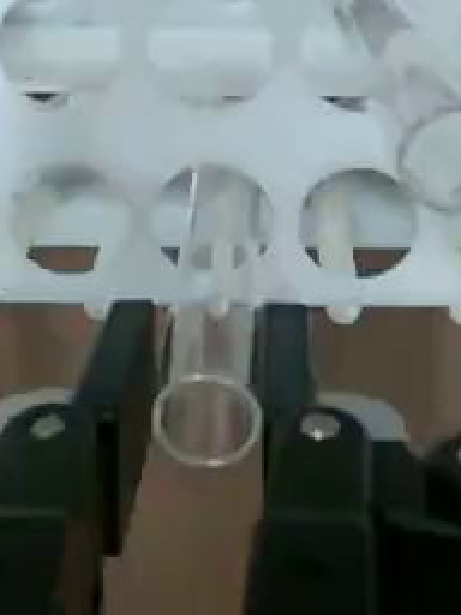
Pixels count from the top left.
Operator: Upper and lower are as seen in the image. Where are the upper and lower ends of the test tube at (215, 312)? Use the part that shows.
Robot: (231, 168) and (198, 467)
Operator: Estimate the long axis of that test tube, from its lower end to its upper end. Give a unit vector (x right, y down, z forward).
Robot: (0.05, -0.57, 0.82)
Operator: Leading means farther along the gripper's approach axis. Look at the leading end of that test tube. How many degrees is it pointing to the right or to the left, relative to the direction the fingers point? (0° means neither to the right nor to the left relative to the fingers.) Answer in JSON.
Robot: {"direction": "none", "degrees": 0}
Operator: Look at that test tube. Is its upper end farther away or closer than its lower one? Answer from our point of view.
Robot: Farther away.
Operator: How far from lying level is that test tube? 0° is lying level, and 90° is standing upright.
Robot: 84 degrees.
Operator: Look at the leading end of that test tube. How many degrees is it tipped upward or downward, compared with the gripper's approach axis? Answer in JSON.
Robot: {"direction": "up", "degrees": 12}
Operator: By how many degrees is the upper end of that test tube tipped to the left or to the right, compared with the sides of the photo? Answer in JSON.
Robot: {"direction": "right", "degrees": 6}
